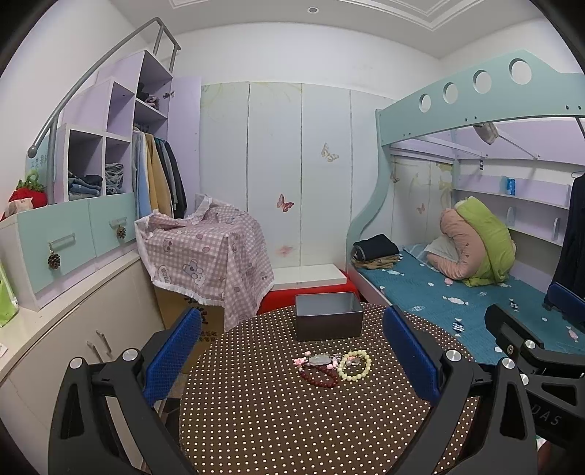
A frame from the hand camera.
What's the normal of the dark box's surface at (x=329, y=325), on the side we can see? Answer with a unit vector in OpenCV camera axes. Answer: x=0.02, y=0.22, z=-0.97
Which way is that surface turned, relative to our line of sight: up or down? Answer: down
